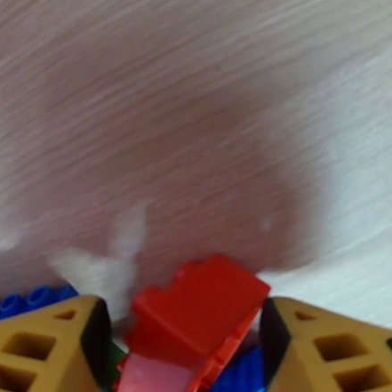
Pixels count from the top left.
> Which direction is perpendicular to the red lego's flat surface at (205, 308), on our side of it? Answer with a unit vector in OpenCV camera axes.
[0.20, -0.80, -0.56]
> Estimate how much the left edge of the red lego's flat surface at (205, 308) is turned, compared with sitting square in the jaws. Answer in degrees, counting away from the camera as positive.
-10
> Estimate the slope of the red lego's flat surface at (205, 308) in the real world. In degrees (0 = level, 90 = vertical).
87 degrees.
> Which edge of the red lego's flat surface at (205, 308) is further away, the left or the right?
The right edge.
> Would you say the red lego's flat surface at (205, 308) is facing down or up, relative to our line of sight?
Up.
